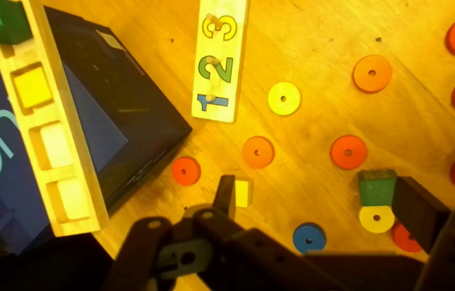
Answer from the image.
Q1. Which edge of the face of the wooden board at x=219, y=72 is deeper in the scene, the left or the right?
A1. the left edge

